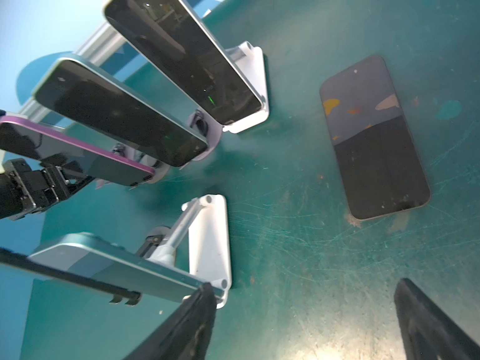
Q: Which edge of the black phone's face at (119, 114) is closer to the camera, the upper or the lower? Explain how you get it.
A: Normal (right, down, forward): [0.02, 0.84, -0.54]
Result: Upper
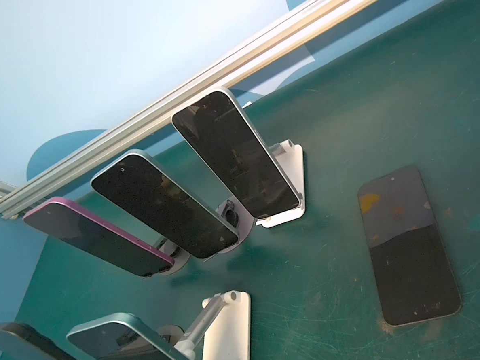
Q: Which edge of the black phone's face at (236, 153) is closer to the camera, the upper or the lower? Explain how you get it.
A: Normal (right, down, forward): [-0.26, 0.62, -0.75]
Result: Upper
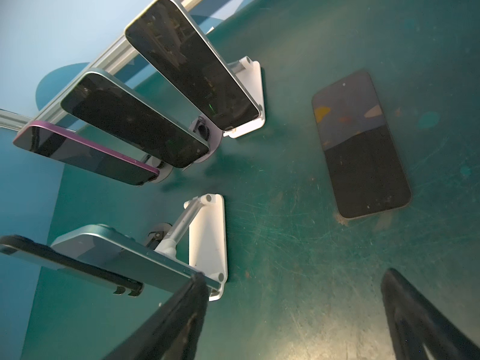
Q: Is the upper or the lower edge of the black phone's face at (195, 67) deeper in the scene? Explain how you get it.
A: Normal (right, down, forward): [-0.13, 0.85, -0.52]
Result: Lower
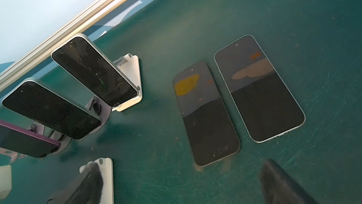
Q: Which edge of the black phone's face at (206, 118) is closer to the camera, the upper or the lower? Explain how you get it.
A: Normal (right, down, forward): [-0.45, -0.27, -0.85]
Result: Lower
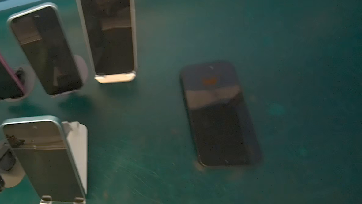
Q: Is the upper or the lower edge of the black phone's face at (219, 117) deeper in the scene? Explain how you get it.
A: Normal (right, down, forward): [0.13, -0.42, -0.90]
Result: Upper
